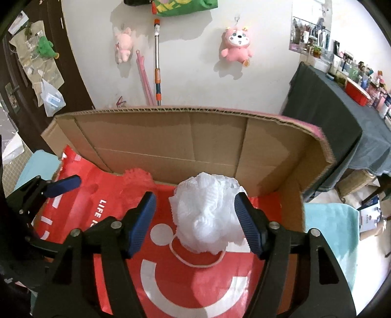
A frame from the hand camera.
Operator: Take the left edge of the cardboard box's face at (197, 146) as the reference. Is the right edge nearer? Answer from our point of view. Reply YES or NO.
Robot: YES
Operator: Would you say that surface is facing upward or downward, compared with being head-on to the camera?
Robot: Down.
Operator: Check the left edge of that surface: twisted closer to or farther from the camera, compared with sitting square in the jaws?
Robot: Farther.
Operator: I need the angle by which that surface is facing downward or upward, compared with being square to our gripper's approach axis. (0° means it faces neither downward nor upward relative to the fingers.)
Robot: 36° down.
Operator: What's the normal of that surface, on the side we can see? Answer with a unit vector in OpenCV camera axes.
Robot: x=-0.20, y=0.77, z=-0.60
